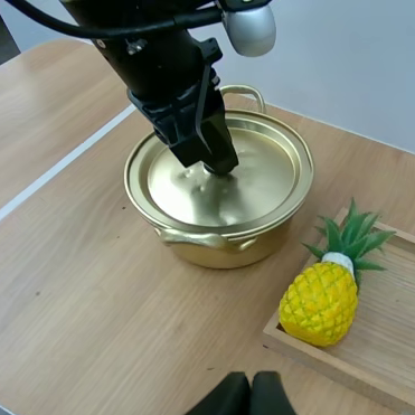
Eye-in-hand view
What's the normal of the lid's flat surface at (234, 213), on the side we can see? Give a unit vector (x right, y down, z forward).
[-0.15, -0.68, -0.72]
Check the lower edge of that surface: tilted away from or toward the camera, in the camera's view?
Toward.
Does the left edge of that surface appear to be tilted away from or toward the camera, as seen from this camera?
Away.
